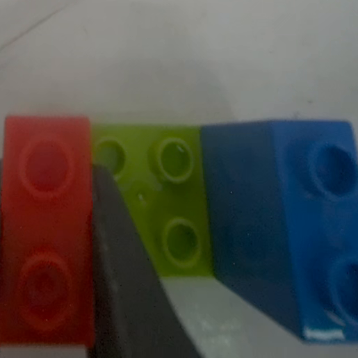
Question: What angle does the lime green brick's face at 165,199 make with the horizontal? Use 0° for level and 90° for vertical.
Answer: 4 degrees

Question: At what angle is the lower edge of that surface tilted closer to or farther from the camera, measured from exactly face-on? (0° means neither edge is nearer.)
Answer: 5 degrees farther from the camera

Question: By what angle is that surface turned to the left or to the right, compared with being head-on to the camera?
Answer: 12 degrees to the right

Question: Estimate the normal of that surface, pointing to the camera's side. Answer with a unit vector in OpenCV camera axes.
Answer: [0.23, 0.05, -0.97]

